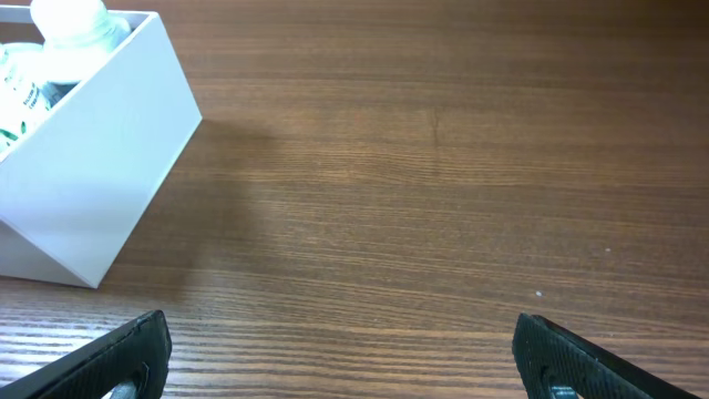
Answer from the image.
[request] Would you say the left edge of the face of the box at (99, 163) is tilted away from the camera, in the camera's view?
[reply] no
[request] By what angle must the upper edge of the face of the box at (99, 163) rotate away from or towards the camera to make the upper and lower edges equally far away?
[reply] turn it 7° away from the camera
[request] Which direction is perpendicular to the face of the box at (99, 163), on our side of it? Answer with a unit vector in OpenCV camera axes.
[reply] (0.99, 0.11, -0.08)
